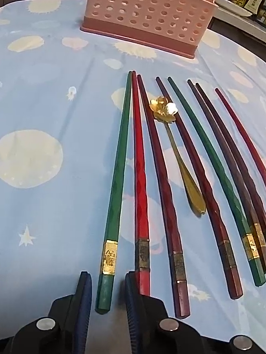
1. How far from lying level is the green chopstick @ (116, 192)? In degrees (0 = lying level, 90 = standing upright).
0 deg
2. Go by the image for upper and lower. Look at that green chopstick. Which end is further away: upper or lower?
Upper
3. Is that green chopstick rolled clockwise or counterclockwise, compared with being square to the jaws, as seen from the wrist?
Clockwise
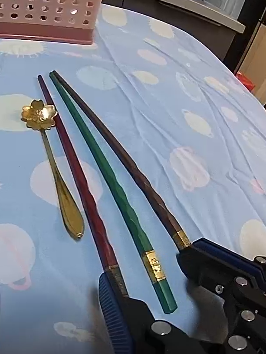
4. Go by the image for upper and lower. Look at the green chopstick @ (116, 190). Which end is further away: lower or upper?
Upper
